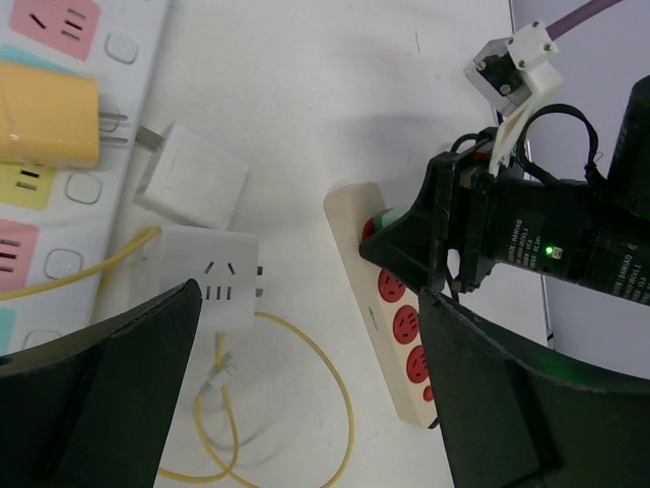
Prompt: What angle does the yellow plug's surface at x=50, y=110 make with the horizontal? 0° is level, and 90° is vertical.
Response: 1°.

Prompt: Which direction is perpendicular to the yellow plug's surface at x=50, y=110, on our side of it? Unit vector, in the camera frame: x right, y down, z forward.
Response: [0.63, -0.04, -0.77]

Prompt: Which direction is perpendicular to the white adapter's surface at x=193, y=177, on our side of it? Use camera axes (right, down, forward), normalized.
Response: [0.64, -0.03, -0.77]

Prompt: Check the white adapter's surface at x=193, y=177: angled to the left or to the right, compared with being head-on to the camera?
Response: Right.

